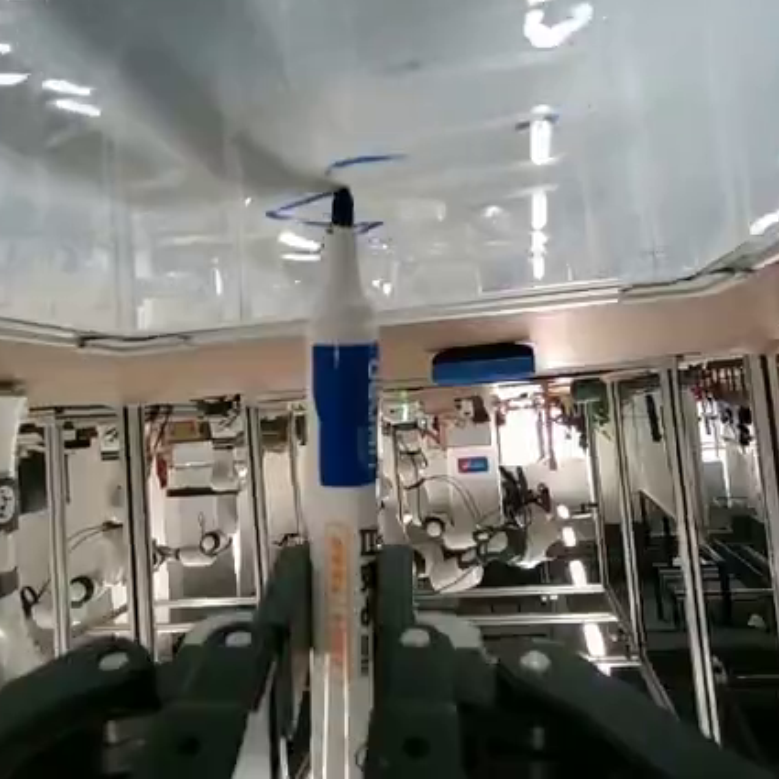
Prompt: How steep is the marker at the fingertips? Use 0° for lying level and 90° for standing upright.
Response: 81 deg

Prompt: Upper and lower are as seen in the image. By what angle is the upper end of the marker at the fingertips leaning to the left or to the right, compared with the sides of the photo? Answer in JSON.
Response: {"direction": "none", "degrees": 0}

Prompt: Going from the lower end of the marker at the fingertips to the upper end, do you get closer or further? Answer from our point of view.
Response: Closer

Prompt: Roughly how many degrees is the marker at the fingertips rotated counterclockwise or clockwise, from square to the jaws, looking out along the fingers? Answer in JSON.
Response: {"direction": "CW", "degrees": 1}

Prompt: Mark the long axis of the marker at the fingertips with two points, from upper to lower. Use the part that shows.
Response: <342, 189> and <341, 778>

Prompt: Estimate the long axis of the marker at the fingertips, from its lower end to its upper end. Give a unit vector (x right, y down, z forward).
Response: [0.01, -0.99, -0.12]

